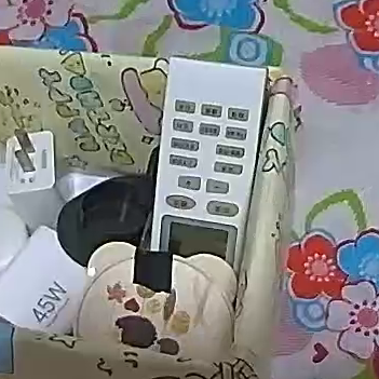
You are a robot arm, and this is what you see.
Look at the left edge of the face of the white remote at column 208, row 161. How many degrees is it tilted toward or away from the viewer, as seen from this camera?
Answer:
Away by 11°.
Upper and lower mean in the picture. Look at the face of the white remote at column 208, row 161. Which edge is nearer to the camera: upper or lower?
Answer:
Upper.
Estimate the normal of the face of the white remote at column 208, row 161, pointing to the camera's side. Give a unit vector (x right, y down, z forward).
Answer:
[-0.21, 0.24, -0.95]
